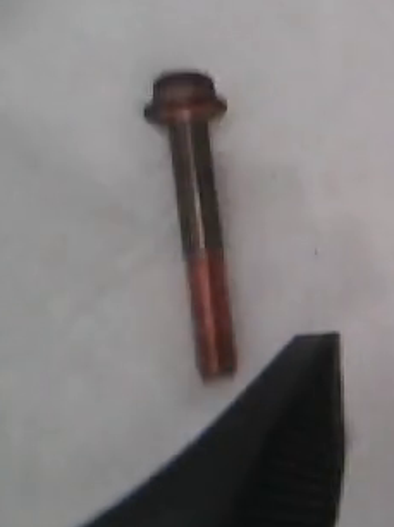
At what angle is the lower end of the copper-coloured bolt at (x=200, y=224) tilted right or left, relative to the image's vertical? right by 7 deg
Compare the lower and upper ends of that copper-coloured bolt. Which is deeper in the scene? the upper end
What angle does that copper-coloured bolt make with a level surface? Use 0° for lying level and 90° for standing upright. 4 deg
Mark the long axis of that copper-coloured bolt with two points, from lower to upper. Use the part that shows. (x=219, y=380) and (x=179, y=71)
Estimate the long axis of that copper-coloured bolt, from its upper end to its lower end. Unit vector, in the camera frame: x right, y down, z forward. (0.14, 0.98, -0.11)
